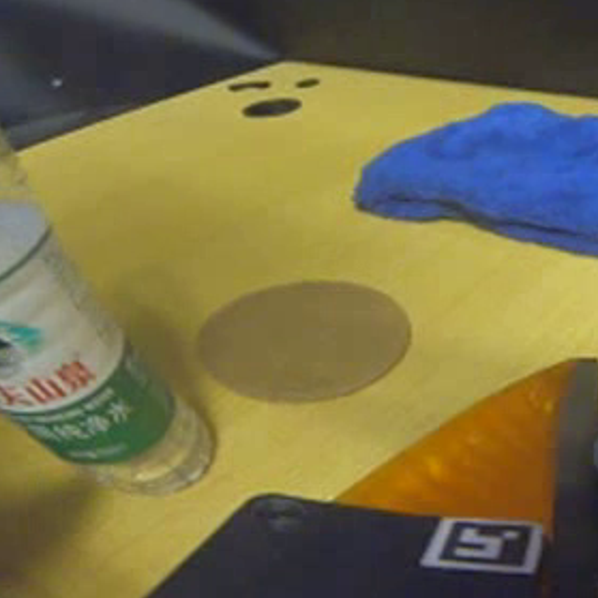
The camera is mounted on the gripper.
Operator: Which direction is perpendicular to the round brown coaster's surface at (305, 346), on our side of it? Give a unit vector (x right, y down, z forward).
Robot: [-0.27, -0.77, -0.57]
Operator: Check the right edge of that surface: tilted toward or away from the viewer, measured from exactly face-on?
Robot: Toward the viewer
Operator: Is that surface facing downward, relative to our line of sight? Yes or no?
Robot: No
